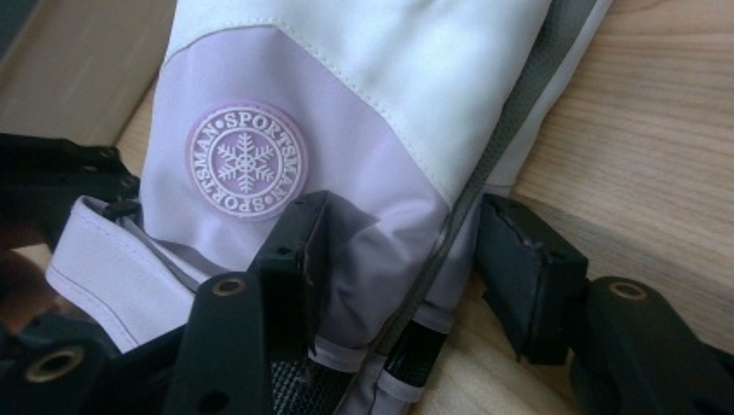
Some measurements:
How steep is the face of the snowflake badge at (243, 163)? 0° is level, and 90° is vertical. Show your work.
Normal (right, down, forward): [0.03, 0.22, -0.97]
Up: [-0.50, -0.31, -0.81]
Result: 45°
